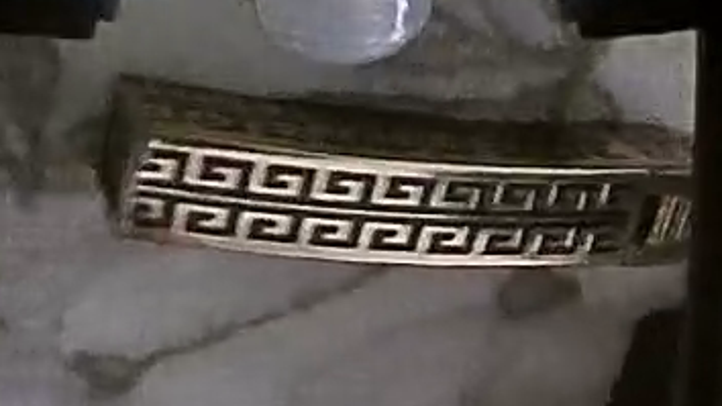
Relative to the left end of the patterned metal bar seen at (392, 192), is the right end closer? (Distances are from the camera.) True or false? false
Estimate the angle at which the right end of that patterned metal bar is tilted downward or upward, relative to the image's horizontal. down by 5 degrees
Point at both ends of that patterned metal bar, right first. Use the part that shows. (691, 200) and (97, 148)
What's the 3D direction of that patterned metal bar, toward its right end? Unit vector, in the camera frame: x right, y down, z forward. (0.92, 0.11, 0.37)
